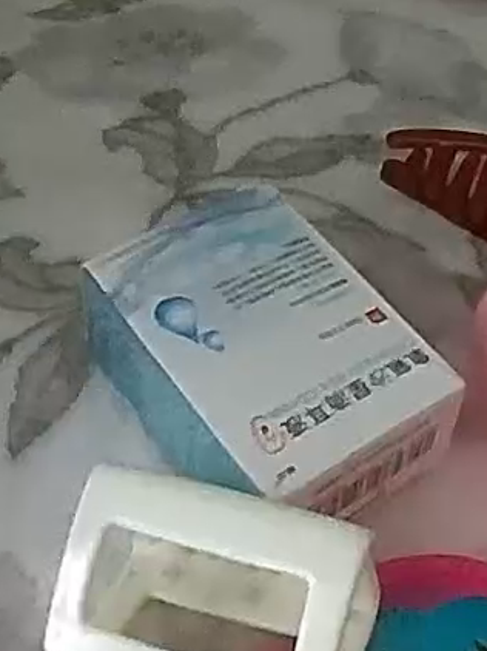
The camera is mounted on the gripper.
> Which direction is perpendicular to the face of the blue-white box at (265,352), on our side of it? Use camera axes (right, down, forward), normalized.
(0.04, -0.66, -0.75)
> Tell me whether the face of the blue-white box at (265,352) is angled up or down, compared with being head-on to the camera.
up
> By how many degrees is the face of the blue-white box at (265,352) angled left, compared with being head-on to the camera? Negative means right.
-5
